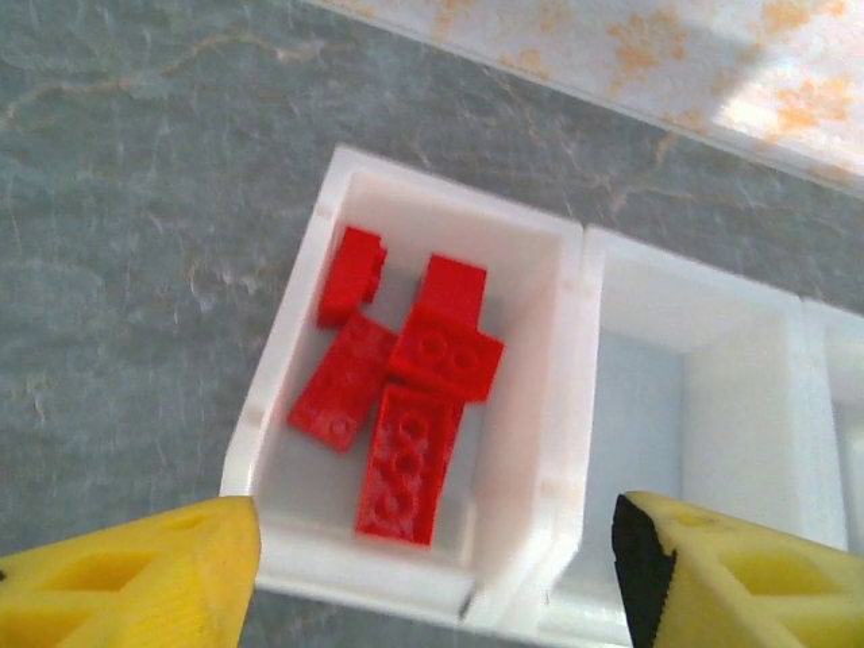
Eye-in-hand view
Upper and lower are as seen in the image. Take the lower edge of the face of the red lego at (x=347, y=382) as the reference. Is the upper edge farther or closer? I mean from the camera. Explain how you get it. Normal (right, down, forward): (0.22, -0.29, -0.93)
Result: farther
